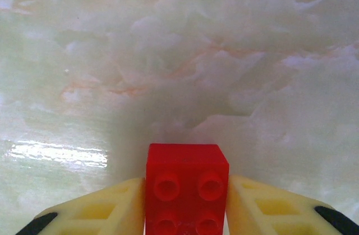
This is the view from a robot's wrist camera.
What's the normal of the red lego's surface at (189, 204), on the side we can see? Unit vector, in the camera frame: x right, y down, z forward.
[0.04, 0.23, -0.97]
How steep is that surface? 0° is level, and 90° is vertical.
2°.
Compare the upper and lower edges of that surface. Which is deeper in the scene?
The lower edge.
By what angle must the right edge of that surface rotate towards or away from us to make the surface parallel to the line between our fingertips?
Turn it towards us by 3°.
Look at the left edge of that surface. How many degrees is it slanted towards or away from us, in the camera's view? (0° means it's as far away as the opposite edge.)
Towards us by 6°.
